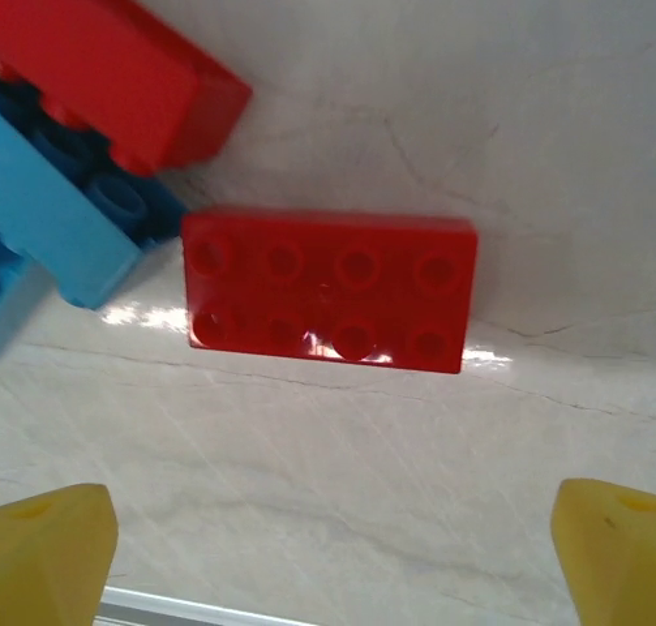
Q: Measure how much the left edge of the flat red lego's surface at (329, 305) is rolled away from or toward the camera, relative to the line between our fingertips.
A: 7 degrees away from the camera
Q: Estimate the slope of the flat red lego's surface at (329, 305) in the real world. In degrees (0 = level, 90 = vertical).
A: 2 degrees
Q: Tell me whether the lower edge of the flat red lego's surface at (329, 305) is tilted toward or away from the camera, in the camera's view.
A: Away from the camera
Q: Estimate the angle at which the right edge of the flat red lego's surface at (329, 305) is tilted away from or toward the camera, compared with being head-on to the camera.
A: 7 degrees toward the camera
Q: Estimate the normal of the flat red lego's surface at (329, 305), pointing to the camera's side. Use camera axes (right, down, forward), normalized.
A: [-0.12, 0.34, -0.93]
